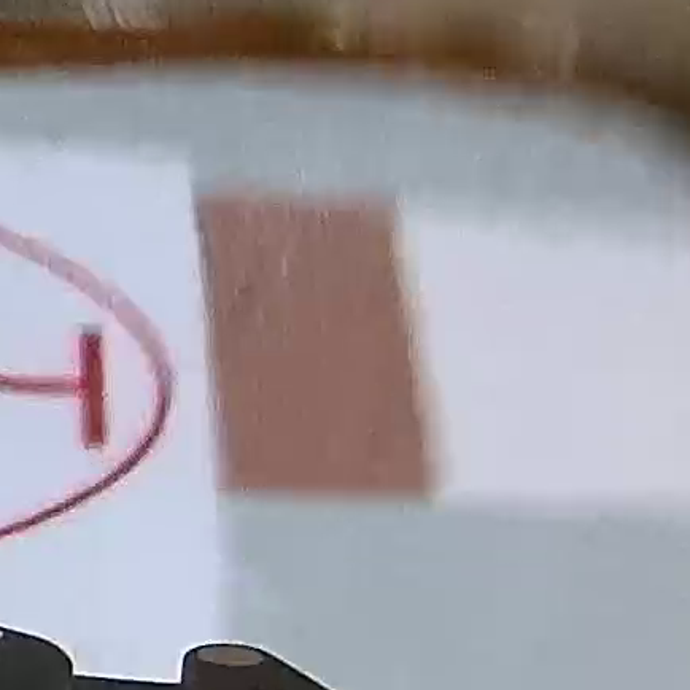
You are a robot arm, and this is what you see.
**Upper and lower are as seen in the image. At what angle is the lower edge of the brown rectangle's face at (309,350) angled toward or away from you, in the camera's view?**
toward by 33 deg

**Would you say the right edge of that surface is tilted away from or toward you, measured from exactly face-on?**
away

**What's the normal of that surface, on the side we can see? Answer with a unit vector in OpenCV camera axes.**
x=0.33, y=-0.52, z=-0.79

